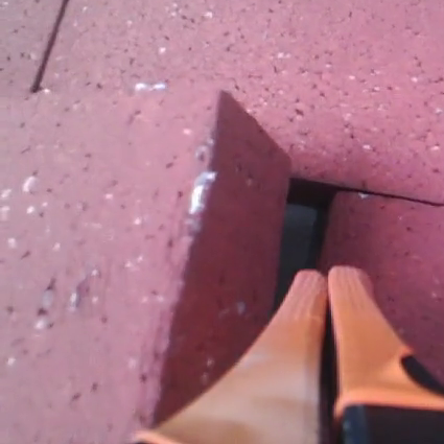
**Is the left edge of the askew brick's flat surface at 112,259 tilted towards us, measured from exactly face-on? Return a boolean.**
false

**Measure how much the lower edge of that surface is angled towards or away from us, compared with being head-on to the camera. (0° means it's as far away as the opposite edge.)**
7 degrees towards

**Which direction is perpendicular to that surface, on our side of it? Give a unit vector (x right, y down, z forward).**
[-0.30, -0.16, -0.94]

